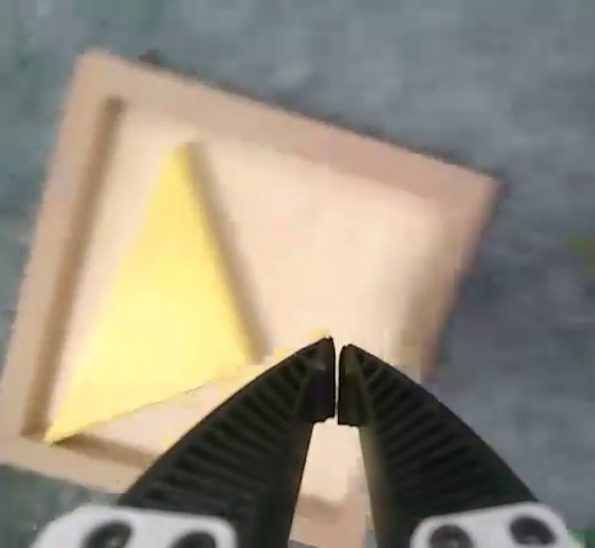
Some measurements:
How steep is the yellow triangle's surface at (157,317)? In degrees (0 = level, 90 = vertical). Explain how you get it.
Normal (right, down, forward): (-0.26, 0.09, -0.96)
Up: (-0.15, 0.12, -0.98)
Result: 7 degrees
